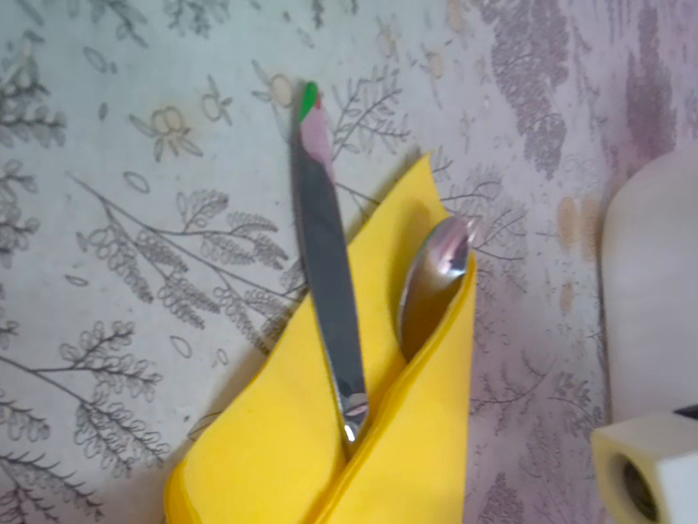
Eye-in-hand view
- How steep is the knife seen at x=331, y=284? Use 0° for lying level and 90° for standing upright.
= 3 deg
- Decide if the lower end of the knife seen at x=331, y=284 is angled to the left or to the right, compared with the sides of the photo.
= Right
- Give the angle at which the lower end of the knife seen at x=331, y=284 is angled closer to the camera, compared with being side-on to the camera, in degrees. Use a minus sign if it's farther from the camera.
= 3
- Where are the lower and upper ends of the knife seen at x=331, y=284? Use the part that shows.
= x=360, y=453 and x=298, y=87
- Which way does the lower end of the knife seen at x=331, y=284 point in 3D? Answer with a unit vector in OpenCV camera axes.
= [0.21, 0.97, -0.08]
